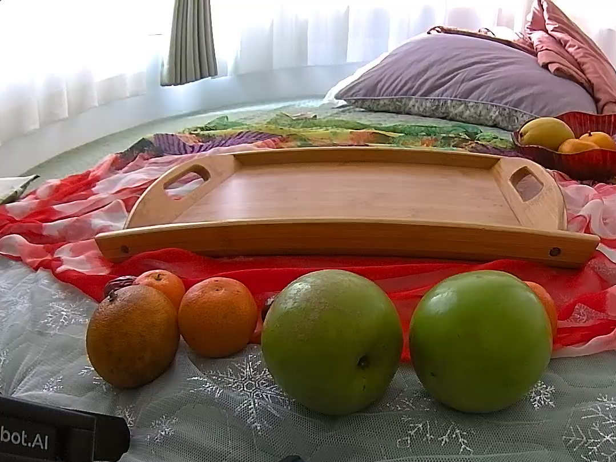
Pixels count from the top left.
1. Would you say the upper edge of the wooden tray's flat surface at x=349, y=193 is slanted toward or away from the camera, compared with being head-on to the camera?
Away
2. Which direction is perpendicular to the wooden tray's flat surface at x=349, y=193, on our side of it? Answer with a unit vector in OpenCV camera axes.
(-0.07, -0.93, -0.35)
